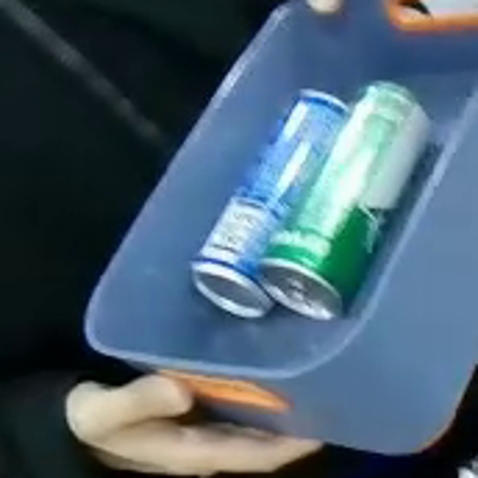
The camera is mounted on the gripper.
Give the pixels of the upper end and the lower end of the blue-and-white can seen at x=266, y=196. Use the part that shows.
x=330, y=94 and x=205, y=300
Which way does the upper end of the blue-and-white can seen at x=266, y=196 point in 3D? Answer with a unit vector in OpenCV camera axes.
[0.47, -0.82, 0.34]
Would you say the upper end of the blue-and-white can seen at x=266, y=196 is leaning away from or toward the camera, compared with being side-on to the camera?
away from the camera
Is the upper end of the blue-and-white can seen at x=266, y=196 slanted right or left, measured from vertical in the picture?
right
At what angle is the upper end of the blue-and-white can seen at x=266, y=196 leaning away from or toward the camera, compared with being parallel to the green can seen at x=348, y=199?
3 deg toward the camera
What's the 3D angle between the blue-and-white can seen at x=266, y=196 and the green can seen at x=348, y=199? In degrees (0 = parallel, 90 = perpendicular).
4 deg
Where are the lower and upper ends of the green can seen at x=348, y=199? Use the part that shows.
x=291, y=310 and x=408, y=91
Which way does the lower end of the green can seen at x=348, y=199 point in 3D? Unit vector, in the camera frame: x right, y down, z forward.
[-0.43, 0.81, -0.40]
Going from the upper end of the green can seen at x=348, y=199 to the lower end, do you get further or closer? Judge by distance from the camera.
closer
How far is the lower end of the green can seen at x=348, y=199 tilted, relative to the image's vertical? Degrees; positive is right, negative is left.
-28
